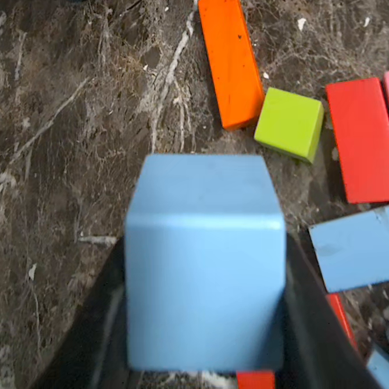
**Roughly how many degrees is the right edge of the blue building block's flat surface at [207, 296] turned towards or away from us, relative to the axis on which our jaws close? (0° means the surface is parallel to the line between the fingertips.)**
towards us by 2°

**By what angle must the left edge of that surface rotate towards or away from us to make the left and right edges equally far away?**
0°

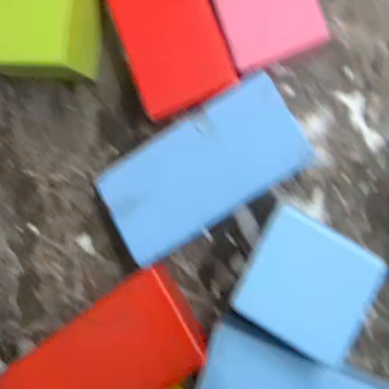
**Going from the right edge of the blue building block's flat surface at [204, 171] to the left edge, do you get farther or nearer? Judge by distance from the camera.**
farther

